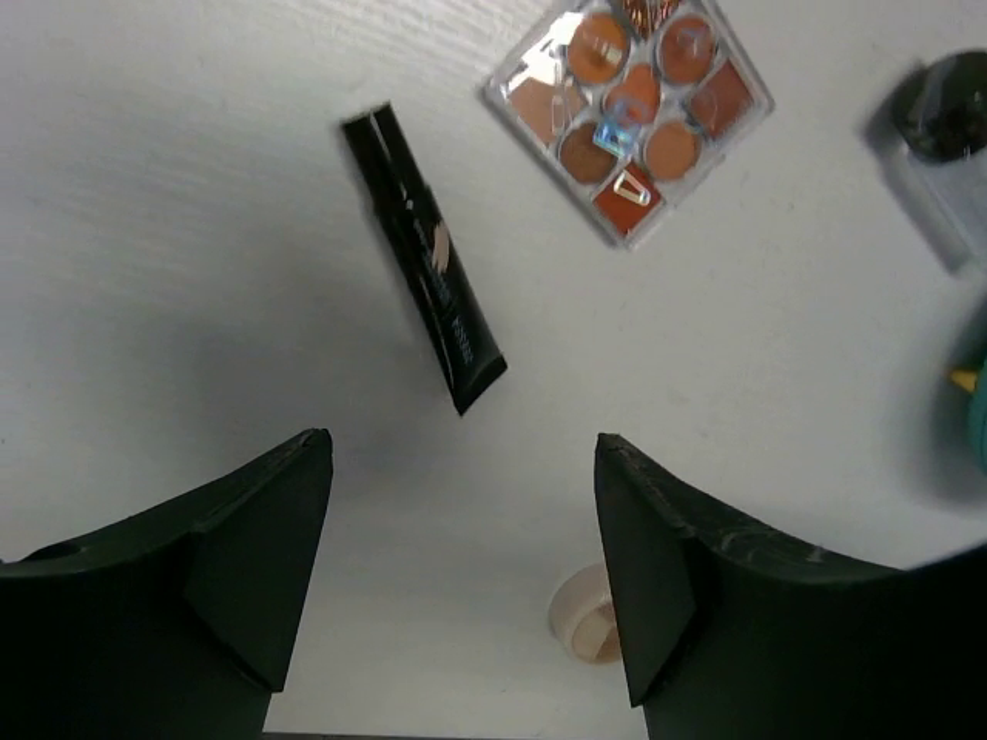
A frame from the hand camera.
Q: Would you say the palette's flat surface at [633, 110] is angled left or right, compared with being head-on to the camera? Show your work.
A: Normal (right, down, forward): (0.25, 0.38, -0.89)
Result: right
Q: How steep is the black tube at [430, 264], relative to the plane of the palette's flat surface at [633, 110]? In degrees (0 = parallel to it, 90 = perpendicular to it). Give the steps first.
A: Ends: lower [489, 402]; upper [365, 113]
Axis, upper to lower (right, down, forward): (0.34, 0.82, 0.47)
Other normal: (0.25, 0.38, -0.89)
Result: 1 degree
